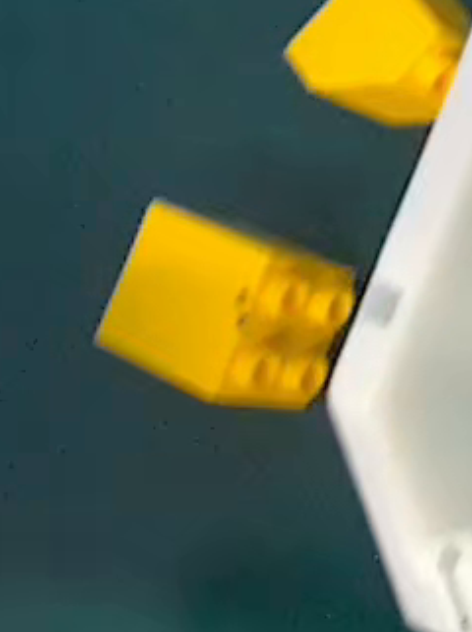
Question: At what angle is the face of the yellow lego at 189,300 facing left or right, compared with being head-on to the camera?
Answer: 40° left

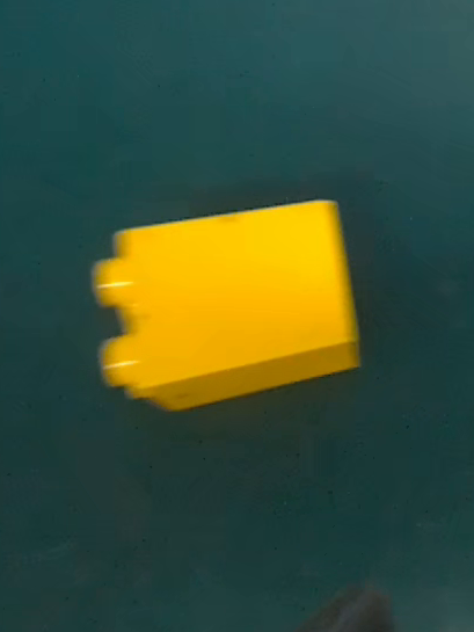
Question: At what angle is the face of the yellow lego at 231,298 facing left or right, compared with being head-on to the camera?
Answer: 8° left

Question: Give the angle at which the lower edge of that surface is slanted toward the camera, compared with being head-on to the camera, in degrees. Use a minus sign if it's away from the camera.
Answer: 15

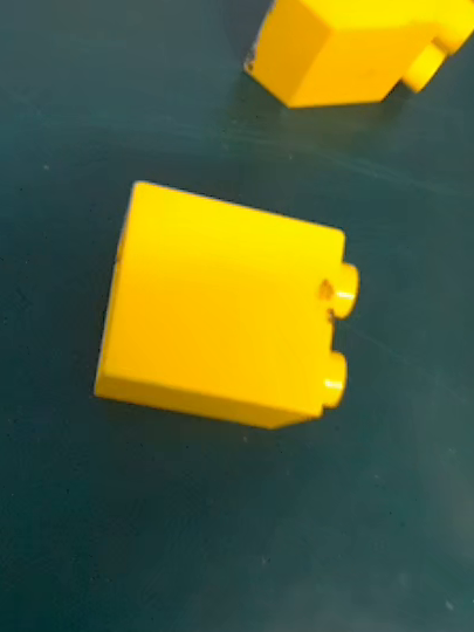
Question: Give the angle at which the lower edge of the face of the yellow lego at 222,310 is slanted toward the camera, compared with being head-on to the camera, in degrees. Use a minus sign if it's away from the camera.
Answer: 15

